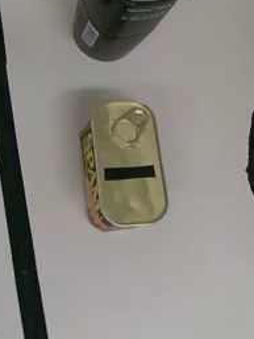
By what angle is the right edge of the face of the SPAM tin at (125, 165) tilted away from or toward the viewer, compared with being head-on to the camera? 19° away
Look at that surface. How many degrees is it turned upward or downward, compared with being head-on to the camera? 14° up
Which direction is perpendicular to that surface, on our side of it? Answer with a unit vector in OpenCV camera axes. (0.31, -0.22, -0.92)
